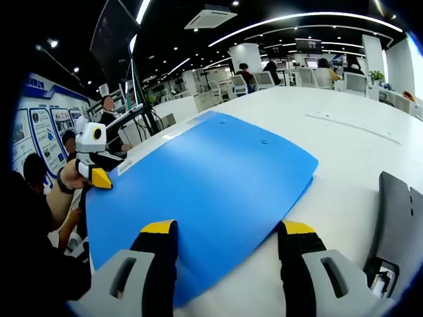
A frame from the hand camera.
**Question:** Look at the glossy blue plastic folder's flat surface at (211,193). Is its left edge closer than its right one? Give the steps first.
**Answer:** Normal (right, down, forward): (-0.19, -0.70, -0.69)
Result: nope

